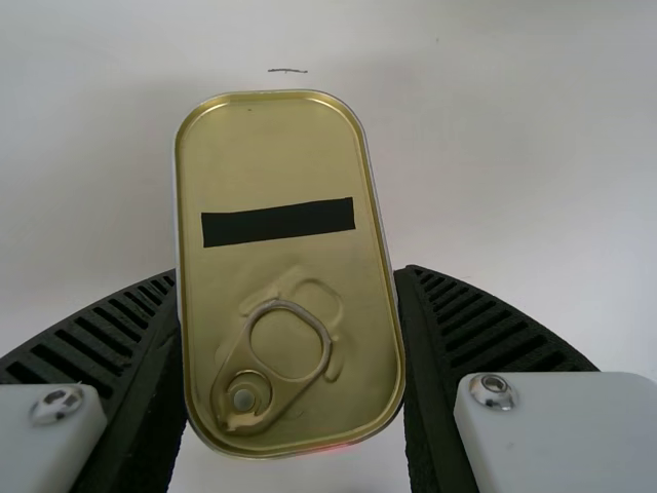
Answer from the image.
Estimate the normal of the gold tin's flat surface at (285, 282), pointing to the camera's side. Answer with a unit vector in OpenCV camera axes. [0.13, -0.17, -0.98]
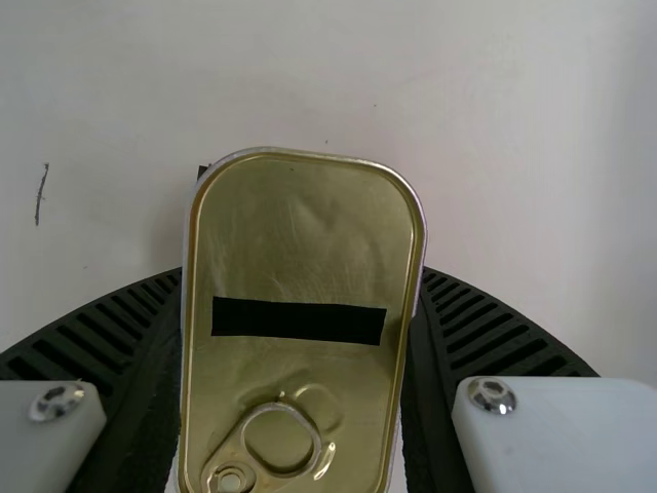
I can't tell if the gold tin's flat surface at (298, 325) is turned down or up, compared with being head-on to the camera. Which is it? down
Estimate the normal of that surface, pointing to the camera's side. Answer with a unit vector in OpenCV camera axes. [0.10, 0.11, -0.99]
